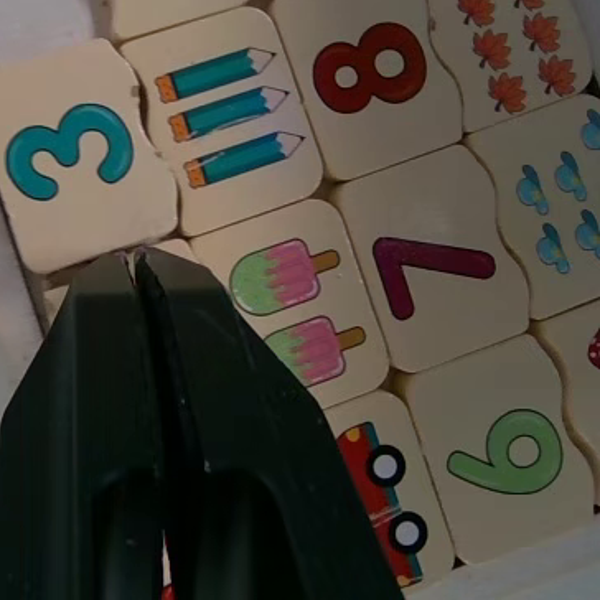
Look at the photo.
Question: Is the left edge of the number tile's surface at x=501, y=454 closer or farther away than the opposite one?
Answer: closer

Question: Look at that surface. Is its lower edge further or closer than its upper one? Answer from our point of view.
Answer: further

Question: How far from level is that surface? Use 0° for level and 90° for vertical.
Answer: 4 degrees

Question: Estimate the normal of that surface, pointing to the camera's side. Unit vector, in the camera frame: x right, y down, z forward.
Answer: [0.41, 0.11, -0.90]

